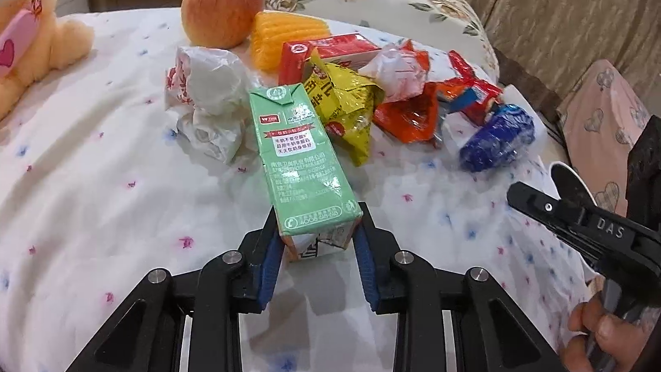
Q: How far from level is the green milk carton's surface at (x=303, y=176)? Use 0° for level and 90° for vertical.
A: 10°.
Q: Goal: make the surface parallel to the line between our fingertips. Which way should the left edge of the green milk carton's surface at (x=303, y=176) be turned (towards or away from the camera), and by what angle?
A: Turn it 1° towards the camera.
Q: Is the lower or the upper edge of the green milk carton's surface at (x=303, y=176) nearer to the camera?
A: Lower.
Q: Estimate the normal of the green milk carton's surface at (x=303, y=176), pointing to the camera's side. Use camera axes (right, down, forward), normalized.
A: [0.04, -0.55, -0.83]
